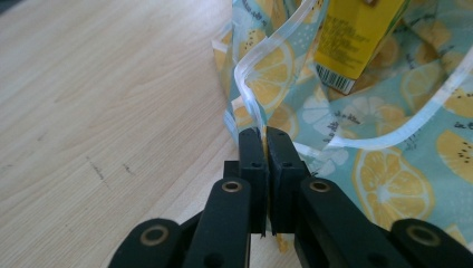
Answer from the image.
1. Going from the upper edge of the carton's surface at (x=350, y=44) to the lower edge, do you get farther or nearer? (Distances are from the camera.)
farther
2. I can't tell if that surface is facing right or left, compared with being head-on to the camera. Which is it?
left
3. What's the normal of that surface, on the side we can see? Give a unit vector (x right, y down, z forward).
(-0.56, 0.74, -0.36)
